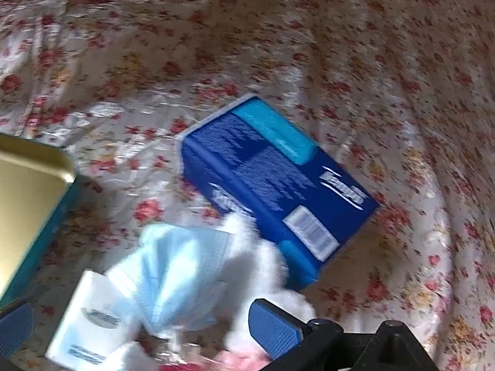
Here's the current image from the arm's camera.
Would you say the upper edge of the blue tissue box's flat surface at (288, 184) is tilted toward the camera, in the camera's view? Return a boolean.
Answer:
False
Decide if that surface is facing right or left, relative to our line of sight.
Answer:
Right
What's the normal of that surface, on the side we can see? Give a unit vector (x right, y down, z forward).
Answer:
x=0.15, y=-0.55, z=-0.82
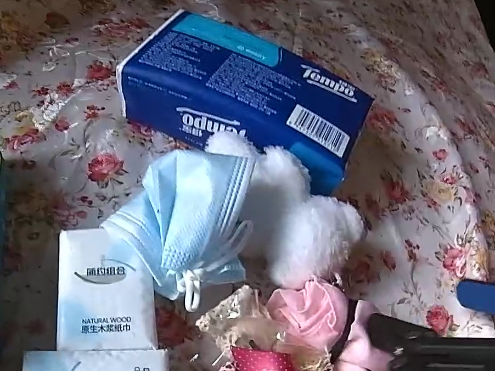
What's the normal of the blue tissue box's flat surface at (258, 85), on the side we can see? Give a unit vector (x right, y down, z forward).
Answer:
x=0.21, y=-0.53, z=-0.82
